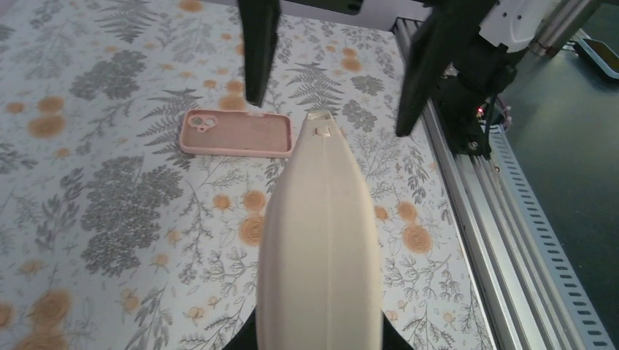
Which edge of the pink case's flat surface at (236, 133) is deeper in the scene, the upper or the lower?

the upper edge

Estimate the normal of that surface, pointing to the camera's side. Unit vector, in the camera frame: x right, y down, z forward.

x=0.16, y=-0.58, z=-0.80

